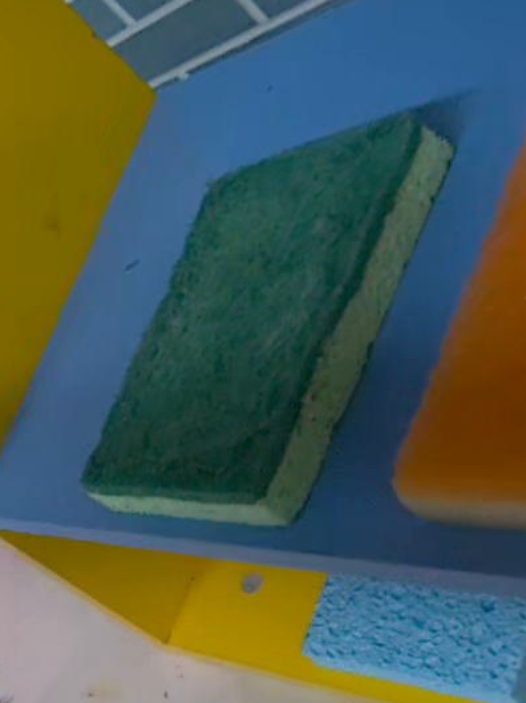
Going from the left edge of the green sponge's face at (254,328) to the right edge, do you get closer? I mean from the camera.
Yep
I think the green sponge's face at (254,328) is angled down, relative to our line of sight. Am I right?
Nope
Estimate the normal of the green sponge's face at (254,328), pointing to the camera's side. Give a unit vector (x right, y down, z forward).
[-0.57, -0.53, -0.64]
